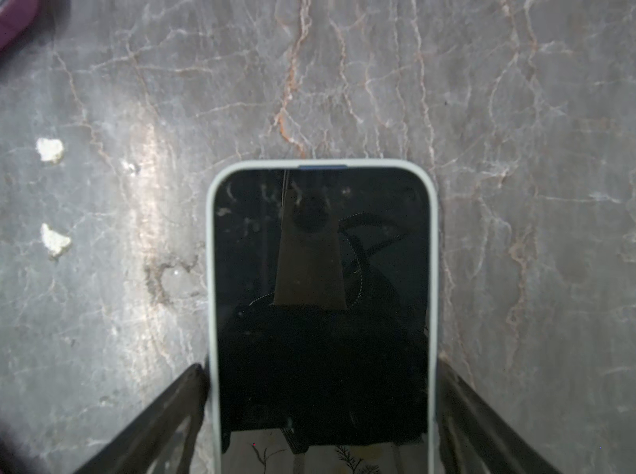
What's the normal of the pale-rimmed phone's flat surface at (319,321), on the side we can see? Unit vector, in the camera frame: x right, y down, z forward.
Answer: x=0.03, y=0.09, z=-1.00
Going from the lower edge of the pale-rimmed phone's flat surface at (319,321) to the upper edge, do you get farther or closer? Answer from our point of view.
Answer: Closer.
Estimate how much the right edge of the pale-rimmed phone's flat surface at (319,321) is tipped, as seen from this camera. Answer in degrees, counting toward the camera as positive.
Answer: -2
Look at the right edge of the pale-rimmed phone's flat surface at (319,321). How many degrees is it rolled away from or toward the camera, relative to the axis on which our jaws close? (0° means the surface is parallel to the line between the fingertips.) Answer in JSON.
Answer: {"direction": "away", "degrees": 1}
